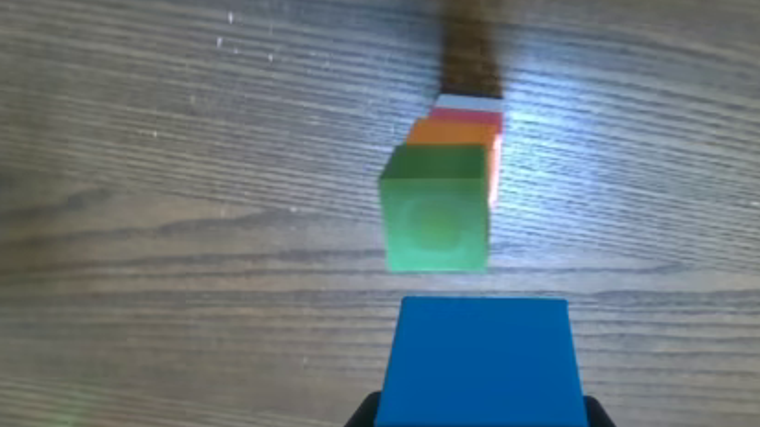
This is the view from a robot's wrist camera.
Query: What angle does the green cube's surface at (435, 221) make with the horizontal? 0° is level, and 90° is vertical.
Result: 2 degrees
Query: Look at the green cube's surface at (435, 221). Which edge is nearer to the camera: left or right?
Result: right
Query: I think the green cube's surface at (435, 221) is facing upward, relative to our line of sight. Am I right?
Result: no
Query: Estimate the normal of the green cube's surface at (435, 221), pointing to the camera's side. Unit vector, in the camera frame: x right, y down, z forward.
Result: [-0.23, 0.38, -0.89]
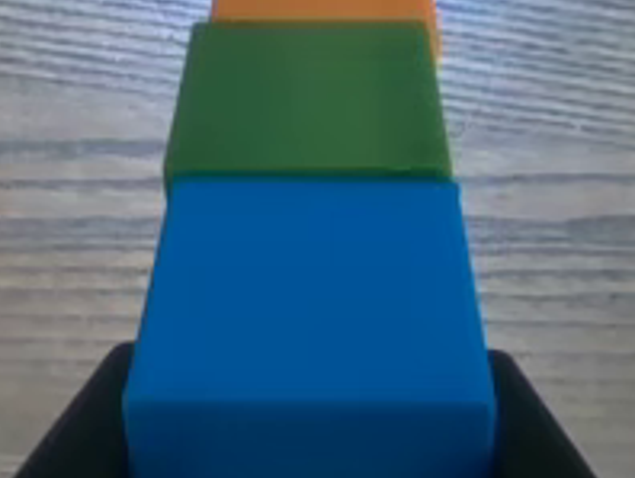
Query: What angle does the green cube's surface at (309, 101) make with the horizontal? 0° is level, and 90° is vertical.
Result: 87 degrees
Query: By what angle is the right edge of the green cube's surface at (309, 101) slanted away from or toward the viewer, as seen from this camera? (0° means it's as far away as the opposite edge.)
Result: toward by 2 degrees
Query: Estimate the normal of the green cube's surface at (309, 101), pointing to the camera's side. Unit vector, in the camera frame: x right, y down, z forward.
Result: [-0.01, -0.72, -0.70]
